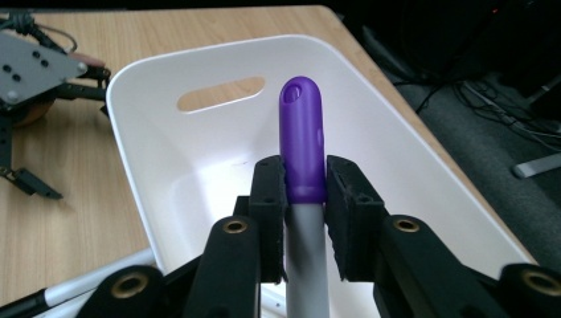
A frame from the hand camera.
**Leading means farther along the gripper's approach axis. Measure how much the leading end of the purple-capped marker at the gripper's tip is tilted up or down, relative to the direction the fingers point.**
54 deg up

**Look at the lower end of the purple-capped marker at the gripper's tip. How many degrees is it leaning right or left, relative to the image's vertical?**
4 deg right

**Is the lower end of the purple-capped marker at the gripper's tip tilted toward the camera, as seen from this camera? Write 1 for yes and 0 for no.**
1

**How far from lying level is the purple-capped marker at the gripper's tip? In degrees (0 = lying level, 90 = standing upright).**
15 deg

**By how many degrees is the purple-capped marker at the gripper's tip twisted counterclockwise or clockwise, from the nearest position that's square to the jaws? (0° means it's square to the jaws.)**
3 deg counterclockwise

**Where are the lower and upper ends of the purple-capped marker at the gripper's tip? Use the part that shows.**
<307, 202> and <298, 77>

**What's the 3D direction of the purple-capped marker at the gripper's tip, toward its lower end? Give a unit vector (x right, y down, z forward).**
[0.05, 0.95, -0.31]

